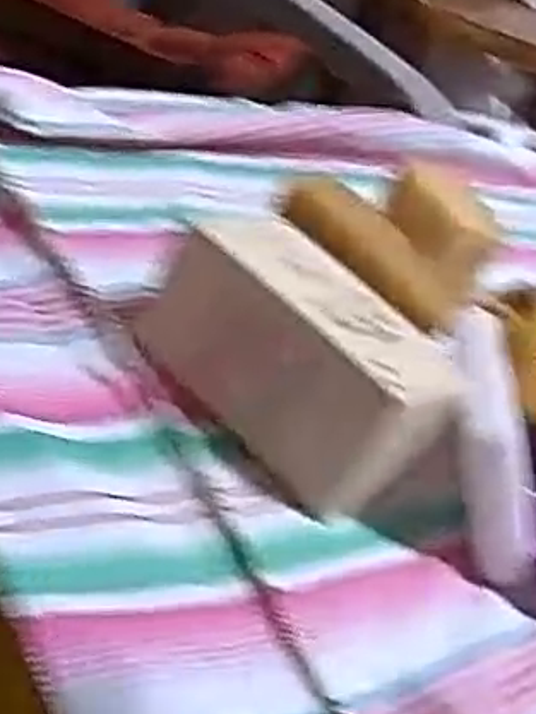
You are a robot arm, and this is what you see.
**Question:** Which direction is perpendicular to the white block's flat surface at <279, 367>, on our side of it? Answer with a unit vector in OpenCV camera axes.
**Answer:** x=-0.52, y=0.06, z=-0.86

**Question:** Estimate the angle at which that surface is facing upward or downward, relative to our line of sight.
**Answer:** 4 degrees downward

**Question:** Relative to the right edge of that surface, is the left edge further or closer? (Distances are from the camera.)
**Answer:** Further

